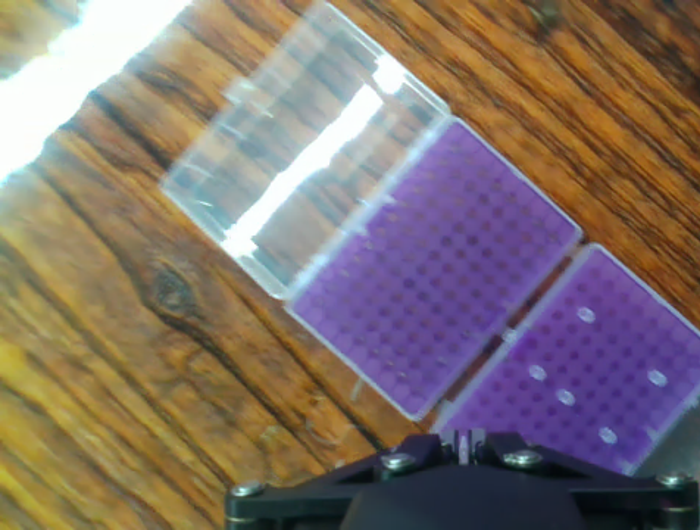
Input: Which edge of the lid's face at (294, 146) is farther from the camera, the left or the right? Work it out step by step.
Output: Normal (right, down, forward): (-0.19, 0.00, -0.98)
Result: left
